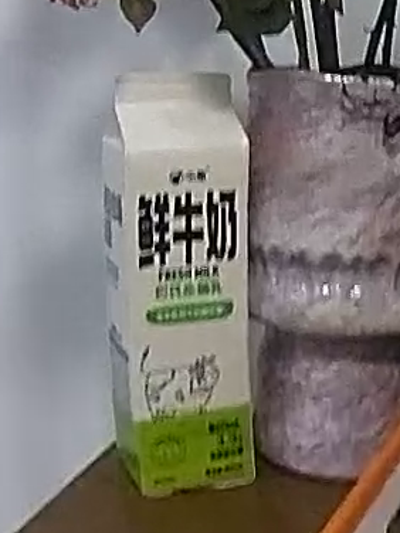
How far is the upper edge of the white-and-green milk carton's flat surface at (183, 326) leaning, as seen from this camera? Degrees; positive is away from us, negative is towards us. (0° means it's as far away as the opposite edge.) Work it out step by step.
Normal (right, down, forward): (0.26, 0.21, -0.94)
Result: -15
